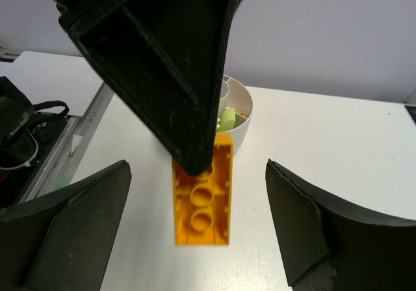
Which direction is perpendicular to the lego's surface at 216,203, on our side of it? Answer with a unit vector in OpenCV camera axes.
(-0.03, 0.23, -0.97)
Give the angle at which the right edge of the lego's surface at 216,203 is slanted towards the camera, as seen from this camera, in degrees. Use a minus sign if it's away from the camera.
0
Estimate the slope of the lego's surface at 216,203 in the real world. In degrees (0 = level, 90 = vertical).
51°
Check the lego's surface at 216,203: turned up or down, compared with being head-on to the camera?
down
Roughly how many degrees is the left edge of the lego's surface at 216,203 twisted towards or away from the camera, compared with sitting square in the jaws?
1° away from the camera
